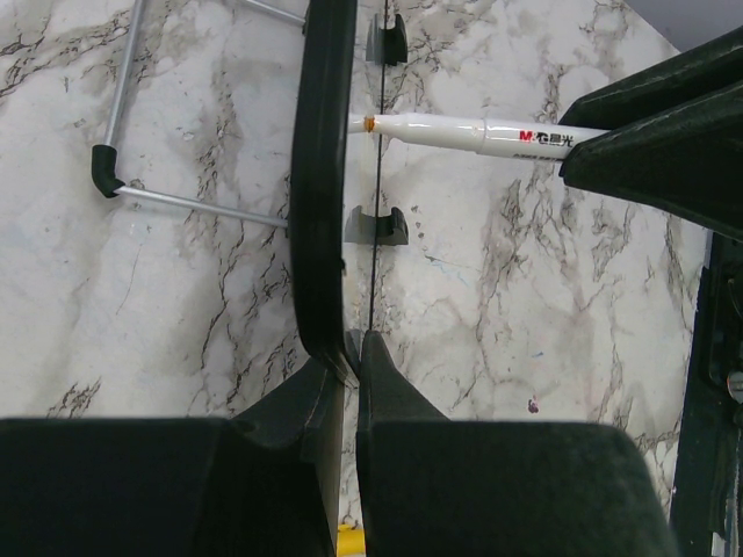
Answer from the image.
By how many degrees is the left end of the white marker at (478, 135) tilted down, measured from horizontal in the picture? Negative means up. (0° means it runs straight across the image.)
-6
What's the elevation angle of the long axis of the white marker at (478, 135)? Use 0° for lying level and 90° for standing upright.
20 degrees
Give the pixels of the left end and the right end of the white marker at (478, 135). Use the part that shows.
(364, 124) and (601, 149)
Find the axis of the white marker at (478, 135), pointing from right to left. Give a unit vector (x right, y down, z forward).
(-1.00, -0.09, -0.03)
